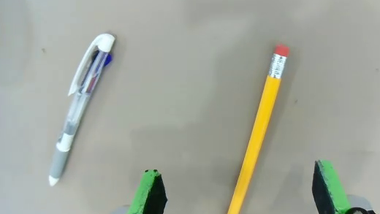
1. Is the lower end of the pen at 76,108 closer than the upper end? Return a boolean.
false
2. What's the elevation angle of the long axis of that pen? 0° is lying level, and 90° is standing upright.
2 degrees
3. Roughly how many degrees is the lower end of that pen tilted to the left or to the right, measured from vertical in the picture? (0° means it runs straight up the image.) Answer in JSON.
{"direction": "left", "degrees": 19}
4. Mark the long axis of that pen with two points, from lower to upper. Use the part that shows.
53,186 and 108,33
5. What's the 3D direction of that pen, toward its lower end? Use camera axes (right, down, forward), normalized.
x=-0.51, y=0.76, z=0.41
